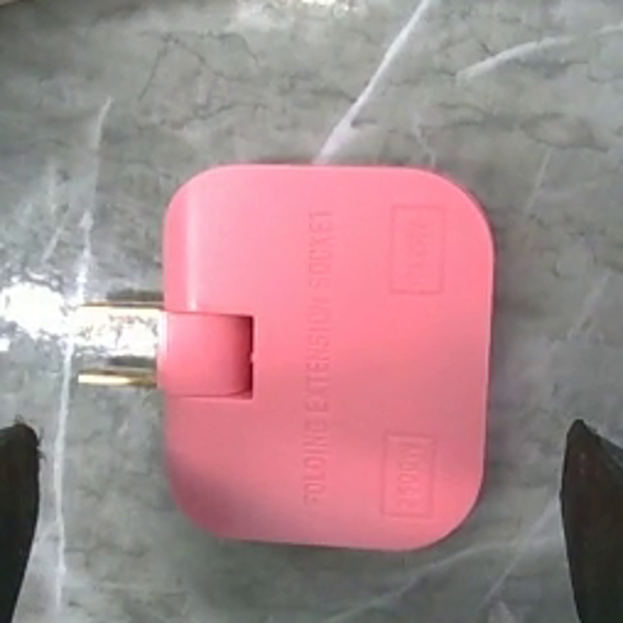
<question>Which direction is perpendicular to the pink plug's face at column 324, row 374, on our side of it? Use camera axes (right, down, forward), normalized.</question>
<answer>x=-0.14, y=0.12, z=-0.98</answer>
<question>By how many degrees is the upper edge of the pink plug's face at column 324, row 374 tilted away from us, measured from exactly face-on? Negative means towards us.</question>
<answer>-10</answer>
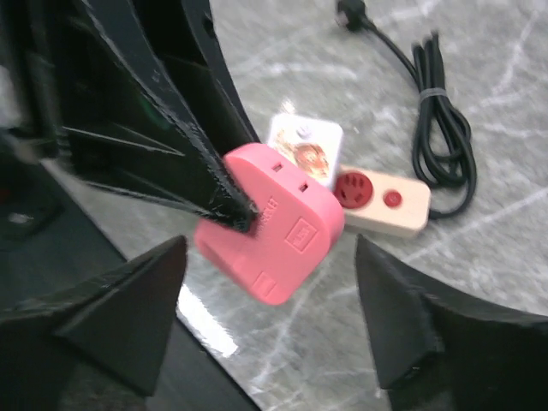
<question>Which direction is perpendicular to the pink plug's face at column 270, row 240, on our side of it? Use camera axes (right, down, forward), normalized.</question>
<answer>x=-0.49, y=0.41, z=-0.77</answer>
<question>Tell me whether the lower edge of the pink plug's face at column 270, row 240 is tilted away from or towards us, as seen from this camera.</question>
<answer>Away</answer>
